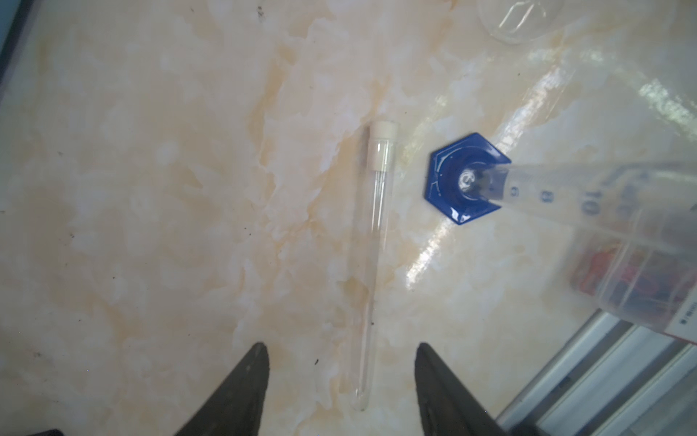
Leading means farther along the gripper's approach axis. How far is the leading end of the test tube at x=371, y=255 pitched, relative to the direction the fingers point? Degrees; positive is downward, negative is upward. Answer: -75
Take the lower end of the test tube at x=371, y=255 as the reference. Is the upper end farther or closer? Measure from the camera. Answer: Closer
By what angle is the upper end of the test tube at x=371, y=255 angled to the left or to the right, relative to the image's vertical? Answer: 5° right
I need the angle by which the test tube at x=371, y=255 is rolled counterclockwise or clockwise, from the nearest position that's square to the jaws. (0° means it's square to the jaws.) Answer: 4° CW
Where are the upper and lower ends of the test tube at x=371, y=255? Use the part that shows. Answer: x=382, y=120 and x=357, y=410
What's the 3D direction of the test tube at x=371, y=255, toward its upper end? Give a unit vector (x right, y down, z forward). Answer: x=0.07, y=-0.98, z=-0.20
